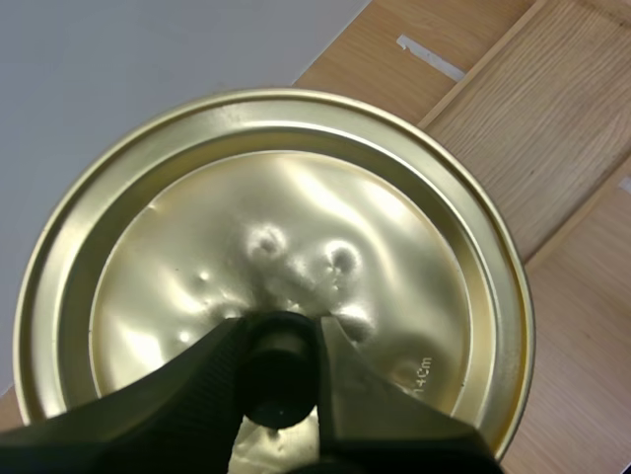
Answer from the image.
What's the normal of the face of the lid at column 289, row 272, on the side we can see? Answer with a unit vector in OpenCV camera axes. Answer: [0.01, 0.04, -1.00]
